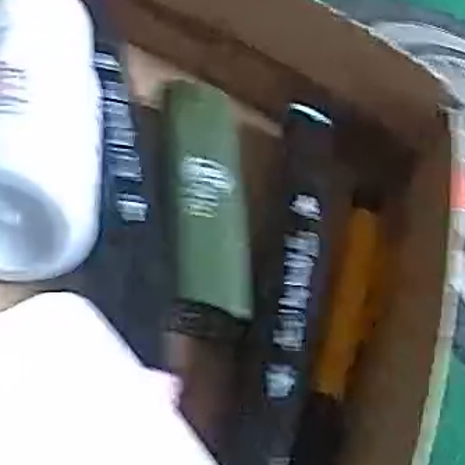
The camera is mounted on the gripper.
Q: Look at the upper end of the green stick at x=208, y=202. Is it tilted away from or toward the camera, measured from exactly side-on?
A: away
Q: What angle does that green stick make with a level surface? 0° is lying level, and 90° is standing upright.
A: 0 degrees
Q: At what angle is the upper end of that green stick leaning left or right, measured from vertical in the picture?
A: left by 5 degrees
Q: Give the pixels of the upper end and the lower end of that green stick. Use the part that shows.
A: x=194, y=80 and x=213, y=324
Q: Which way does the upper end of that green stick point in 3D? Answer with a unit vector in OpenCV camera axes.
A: x=-0.04, y=-0.69, z=0.72
